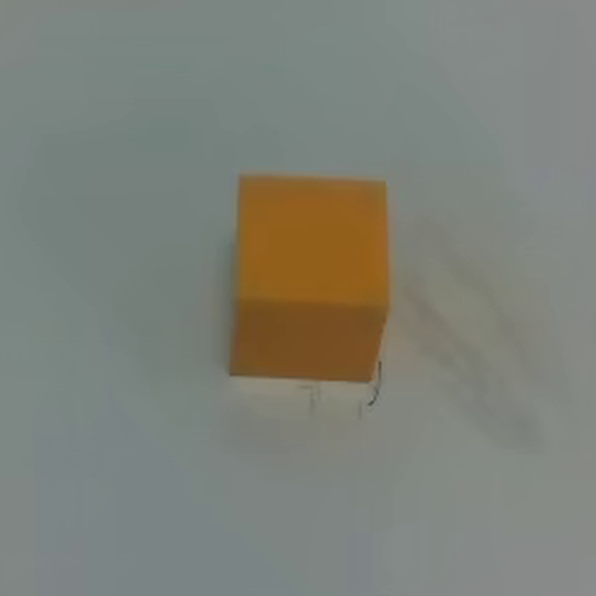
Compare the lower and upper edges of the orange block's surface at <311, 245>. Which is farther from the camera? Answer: upper
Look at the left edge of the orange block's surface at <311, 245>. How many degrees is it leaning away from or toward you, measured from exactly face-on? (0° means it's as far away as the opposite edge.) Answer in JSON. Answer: {"direction": "toward", "degrees": 6}
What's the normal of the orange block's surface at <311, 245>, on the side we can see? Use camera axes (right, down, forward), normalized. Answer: x=0.07, y=-0.53, z=-0.85
